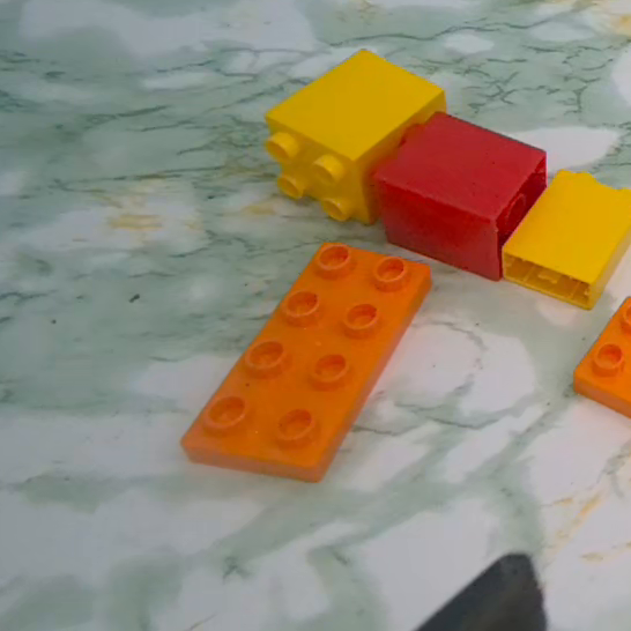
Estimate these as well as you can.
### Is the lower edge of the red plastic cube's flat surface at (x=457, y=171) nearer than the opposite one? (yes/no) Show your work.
Normal (right, down, forward): x=-0.22, y=-0.57, z=-0.80
Result: Yes.

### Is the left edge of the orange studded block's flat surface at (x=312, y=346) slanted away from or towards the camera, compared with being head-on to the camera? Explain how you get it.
Normal (right, down, forward): x=-0.21, y=-0.57, z=-0.80
Result: Away from the camera.

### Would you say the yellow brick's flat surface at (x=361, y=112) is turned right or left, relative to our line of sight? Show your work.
Normal (right, down, forward): x=-0.21, y=-0.59, z=-0.78
Result: Left.

